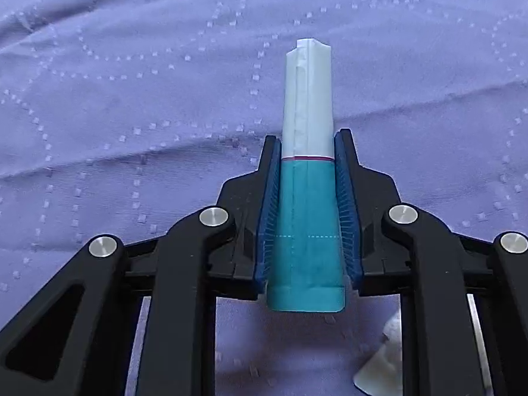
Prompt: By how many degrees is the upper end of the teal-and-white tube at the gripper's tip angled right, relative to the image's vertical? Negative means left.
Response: 1

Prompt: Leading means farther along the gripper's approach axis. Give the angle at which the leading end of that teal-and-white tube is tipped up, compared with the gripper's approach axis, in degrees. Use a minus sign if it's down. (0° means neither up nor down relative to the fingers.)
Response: 32

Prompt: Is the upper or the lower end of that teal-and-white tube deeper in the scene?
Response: Upper.

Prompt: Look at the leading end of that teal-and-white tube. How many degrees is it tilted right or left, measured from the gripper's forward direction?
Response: 1 degree right.

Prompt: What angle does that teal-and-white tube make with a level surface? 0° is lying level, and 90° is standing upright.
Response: 0 degrees.

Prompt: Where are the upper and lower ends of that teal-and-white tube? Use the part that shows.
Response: (310, 38) and (306, 312)

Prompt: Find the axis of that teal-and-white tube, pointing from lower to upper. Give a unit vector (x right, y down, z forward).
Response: [0.07, -0.94, 0.34]

